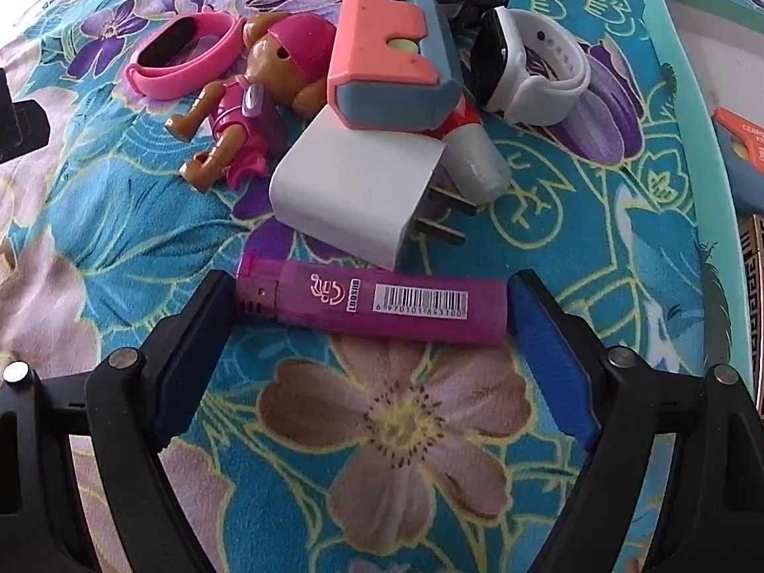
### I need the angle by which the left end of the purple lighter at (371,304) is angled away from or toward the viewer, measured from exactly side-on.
away from the viewer by 7°

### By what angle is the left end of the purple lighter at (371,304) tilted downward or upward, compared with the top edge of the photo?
upward by 7°

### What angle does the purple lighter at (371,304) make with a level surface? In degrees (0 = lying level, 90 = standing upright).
1°

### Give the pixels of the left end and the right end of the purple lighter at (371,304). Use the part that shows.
(235,282) and (507,315)

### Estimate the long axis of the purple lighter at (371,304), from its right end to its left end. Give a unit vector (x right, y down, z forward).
[-0.99, -0.11, 0.08]

